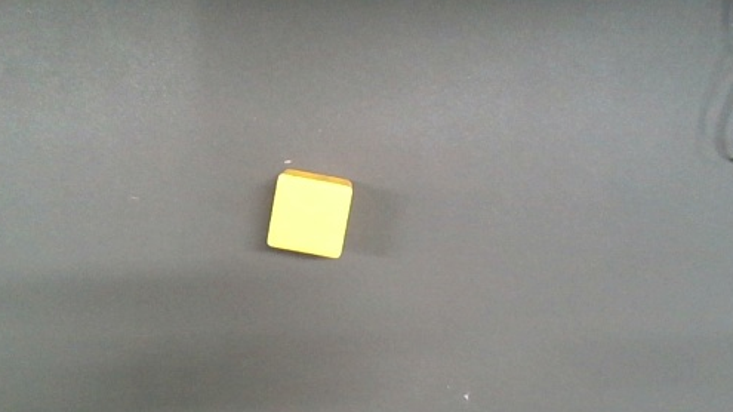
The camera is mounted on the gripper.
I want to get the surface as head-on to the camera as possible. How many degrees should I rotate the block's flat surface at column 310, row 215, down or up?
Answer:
Turn it up by 8°
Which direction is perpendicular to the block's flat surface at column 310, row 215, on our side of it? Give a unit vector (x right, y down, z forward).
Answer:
(0.09, 0.12, -0.99)
